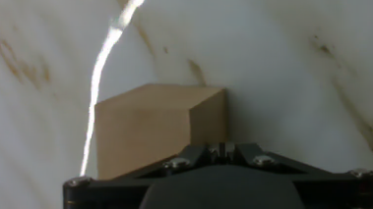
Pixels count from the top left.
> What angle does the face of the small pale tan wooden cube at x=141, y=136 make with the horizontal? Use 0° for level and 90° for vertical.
5°.
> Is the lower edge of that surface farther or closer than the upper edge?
Farther.
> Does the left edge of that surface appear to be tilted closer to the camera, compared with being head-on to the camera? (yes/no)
No.
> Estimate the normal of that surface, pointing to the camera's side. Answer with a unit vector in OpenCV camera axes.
(-0.39, 0.14, -0.91)
